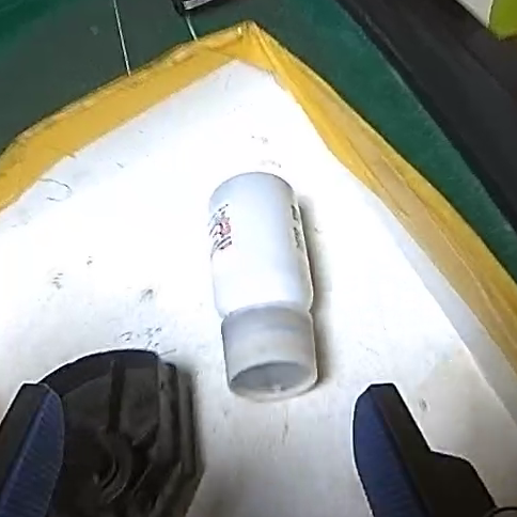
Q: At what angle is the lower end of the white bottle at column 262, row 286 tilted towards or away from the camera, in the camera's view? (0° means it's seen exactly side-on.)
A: Towards the camera by 34 degrees
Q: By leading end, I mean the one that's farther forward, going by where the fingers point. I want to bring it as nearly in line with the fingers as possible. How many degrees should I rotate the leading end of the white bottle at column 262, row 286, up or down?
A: Turn it down by 37 degrees
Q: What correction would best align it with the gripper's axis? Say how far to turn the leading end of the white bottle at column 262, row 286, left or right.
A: Turn it right by 3 degrees
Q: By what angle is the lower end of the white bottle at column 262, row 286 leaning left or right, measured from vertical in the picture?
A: Right by 6 degrees
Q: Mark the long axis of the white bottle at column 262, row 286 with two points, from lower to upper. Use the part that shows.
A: column 273, row 399 and column 249, row 172
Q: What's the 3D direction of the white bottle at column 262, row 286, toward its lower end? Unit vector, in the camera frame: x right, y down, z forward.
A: [0.09, 0.81, -0.57]
